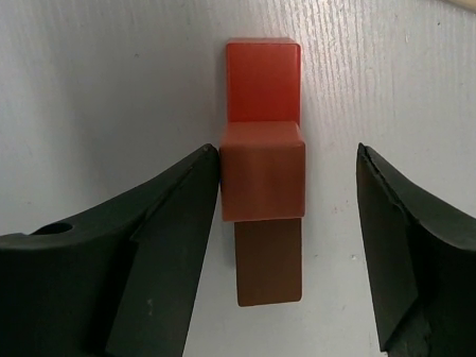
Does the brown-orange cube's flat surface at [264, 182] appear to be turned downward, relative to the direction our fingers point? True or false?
False
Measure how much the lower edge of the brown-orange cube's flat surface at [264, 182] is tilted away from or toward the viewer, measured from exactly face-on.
Away by 22 deg
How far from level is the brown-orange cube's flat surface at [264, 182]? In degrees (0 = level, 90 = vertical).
2 deg
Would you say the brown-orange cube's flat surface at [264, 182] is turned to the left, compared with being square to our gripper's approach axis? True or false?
False
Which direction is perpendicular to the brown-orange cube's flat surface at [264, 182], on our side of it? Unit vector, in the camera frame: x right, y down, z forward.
[-0.03, 0.37, -0.93]
